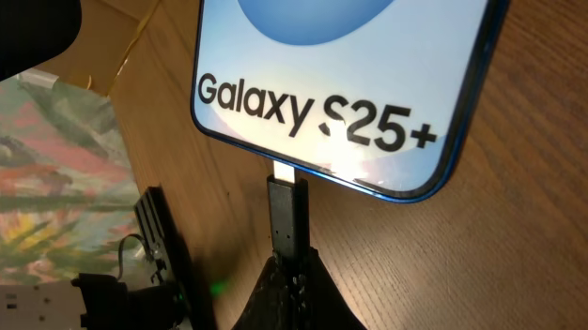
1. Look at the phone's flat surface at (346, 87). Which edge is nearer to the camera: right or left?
the right edge
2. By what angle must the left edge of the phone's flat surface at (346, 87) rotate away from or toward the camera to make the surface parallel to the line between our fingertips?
turn it toward the camera by 30 degrees
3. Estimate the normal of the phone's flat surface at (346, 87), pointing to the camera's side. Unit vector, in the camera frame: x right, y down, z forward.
[-0.48, 0.09, -0.87]
